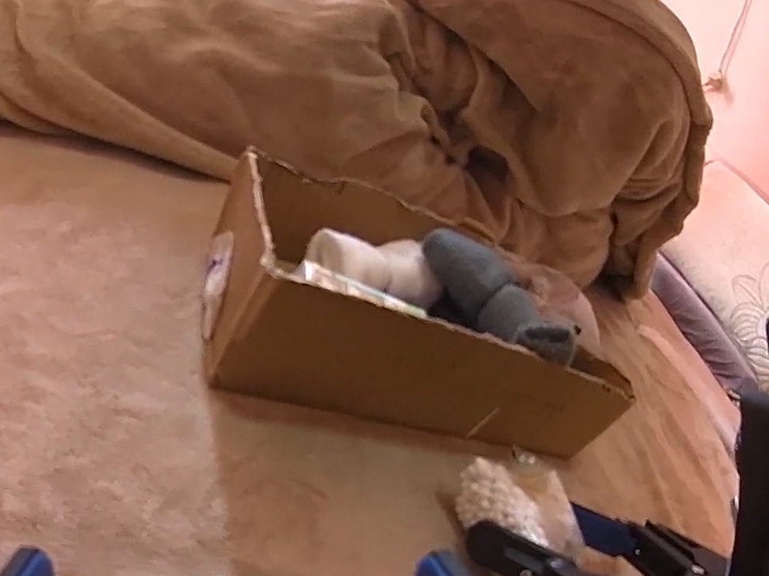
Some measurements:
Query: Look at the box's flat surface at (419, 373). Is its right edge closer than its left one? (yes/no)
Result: No.
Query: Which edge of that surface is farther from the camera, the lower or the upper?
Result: Lower.
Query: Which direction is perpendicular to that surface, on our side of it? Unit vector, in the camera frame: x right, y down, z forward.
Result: x=0.21, y=0.66, z=-0.73
